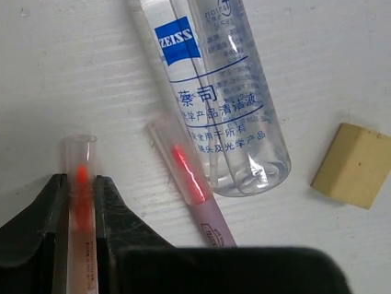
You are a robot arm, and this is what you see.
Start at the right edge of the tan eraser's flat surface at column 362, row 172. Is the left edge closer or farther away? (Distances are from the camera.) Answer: Closer.
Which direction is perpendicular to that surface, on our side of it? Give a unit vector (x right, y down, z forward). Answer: x=0.32, y=0.25, z=-0.91
